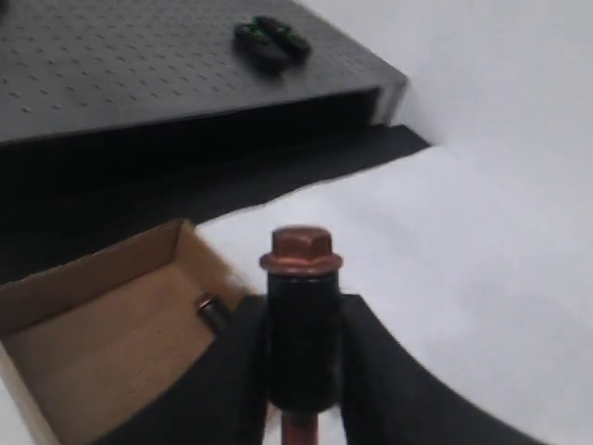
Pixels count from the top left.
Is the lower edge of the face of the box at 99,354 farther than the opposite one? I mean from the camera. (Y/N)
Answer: N
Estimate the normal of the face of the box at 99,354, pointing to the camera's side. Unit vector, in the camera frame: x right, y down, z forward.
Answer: [0.27, -0.61, -0.74]
